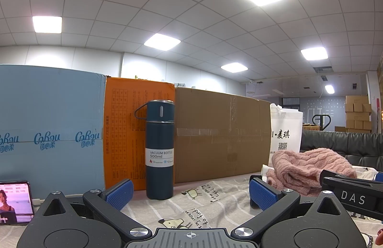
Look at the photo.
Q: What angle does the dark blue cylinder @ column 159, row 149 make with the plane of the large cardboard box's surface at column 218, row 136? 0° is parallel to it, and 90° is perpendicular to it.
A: 1°
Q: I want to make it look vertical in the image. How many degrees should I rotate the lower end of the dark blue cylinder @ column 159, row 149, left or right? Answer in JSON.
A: {"turn": "right", "degrees": 1}
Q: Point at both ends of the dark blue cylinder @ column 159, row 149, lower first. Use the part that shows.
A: column 159, row 199 and column 161, row 100
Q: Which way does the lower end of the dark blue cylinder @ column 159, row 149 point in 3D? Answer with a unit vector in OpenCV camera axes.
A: [-0.03, 1.00, -0.05]
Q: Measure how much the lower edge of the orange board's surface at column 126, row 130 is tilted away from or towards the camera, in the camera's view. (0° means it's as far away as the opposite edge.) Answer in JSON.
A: {"direction": "none", "degrees": 0}
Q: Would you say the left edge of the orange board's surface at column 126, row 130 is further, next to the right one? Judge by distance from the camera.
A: no
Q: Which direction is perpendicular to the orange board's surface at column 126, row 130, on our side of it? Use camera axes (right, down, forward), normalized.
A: [0.52, -0.03, -0.85]
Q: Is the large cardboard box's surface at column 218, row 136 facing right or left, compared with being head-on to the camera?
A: right
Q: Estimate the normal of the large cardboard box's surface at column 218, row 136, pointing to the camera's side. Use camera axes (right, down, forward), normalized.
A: [0.45, 0.00, -0.89]
